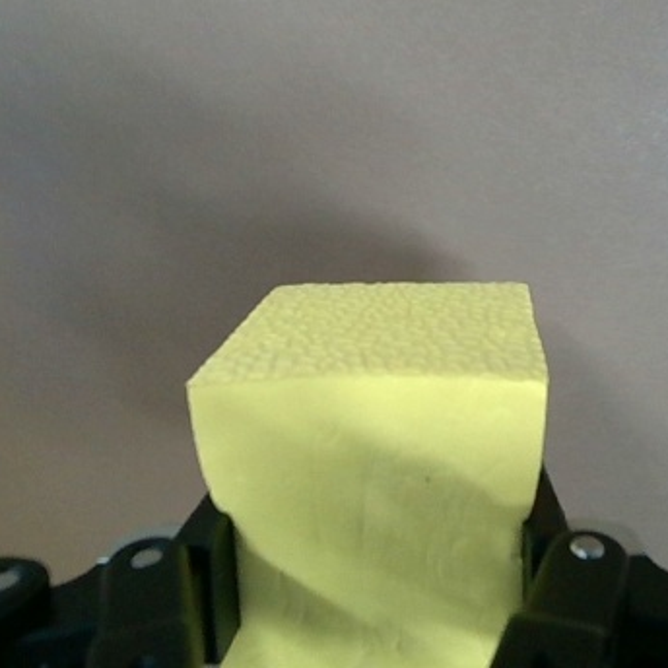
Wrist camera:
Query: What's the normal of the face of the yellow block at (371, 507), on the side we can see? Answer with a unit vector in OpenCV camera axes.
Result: [-0.16, 0.38, -0.91]
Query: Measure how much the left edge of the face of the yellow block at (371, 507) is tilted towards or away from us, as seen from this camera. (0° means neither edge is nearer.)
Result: Away by 8°.
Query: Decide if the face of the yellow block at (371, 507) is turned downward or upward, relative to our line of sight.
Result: Down.
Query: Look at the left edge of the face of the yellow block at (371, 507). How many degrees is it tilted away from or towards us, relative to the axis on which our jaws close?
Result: Away by 3°.
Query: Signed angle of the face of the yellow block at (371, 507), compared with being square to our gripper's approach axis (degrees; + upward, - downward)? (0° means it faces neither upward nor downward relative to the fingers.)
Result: -6
